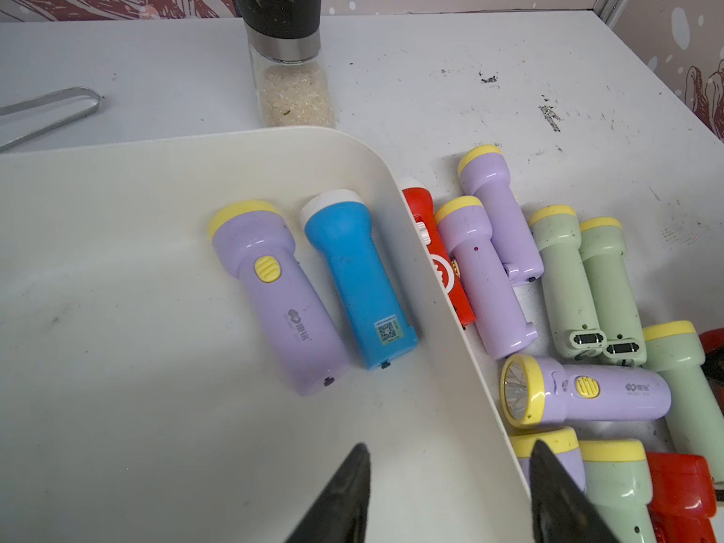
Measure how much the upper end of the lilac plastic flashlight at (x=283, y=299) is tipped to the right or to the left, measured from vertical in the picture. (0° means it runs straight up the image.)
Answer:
Left by 28°.
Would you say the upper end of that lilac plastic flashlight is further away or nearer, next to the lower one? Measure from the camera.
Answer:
Further away.
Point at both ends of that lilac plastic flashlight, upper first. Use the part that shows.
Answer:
(x=233, y=204) and (x=328, y=385)
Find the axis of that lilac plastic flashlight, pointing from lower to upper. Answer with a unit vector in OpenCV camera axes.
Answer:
(-0.49, -0.80, 0.34)
